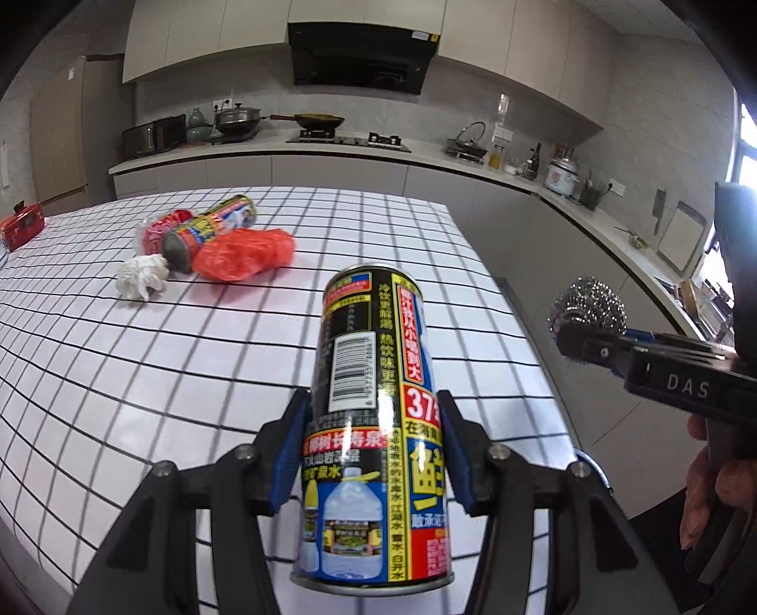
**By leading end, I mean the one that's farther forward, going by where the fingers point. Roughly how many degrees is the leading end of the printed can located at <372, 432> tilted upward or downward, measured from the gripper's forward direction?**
up by 35°

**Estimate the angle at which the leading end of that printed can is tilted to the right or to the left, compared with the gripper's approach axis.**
right by 1°

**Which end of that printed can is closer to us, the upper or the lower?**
lower

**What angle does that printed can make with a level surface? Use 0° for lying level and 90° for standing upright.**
8°

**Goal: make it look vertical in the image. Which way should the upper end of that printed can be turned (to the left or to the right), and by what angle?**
0°

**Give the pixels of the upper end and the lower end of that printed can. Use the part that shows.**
<372, 264> and <372, 595>

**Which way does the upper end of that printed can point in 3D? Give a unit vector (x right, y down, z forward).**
x=-0.01, y=-0.73, z=0.68

